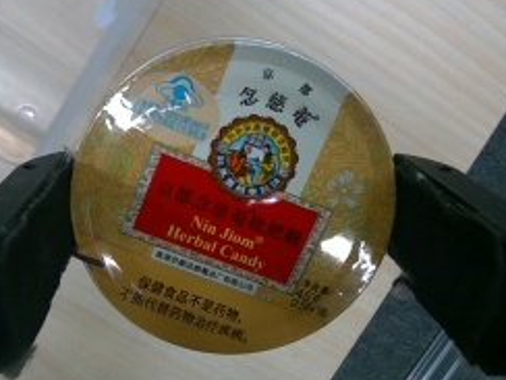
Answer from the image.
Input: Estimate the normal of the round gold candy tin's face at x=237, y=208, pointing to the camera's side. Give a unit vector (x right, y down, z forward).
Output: [0.15, 0.24, -0.96]
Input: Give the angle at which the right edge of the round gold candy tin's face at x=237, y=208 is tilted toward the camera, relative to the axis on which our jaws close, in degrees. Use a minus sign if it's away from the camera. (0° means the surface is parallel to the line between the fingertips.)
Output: -1
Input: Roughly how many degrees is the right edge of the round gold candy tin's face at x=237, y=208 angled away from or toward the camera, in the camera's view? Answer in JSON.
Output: {"direction": "away", "degrees": 7}
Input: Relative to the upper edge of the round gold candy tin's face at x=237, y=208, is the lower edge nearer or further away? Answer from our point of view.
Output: Further away
